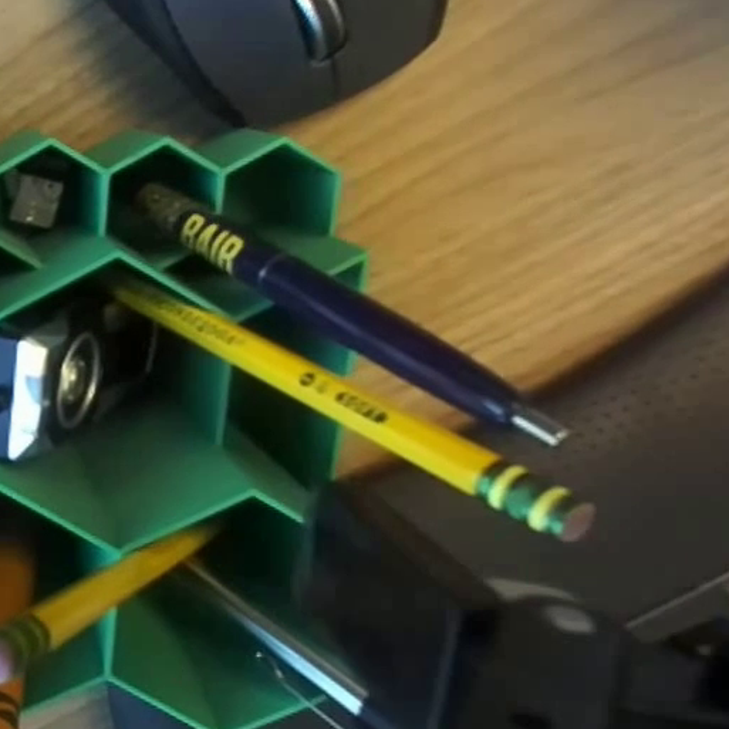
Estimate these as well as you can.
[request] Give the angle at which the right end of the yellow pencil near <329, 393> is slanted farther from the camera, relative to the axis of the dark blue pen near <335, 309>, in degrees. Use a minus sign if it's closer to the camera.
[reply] -3
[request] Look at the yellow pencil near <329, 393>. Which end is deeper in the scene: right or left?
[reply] the left end
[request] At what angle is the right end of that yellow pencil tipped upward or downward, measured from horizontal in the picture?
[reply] downward by 28 degrees
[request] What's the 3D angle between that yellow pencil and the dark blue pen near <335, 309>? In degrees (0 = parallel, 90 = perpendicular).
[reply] 6 degrees
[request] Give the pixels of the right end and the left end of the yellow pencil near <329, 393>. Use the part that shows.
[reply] <588, 528> and <112, 279>
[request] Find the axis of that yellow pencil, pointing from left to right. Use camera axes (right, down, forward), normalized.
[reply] [0.70, 0.38, -0.61]
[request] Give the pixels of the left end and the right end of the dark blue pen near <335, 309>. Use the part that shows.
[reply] <138, 193> and <561, 441>
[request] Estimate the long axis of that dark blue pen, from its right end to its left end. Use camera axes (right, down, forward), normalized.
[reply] [-0.68, -0.48, 0.56]
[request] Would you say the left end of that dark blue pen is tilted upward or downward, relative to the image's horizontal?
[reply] upward
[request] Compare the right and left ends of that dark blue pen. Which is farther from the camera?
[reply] the left end
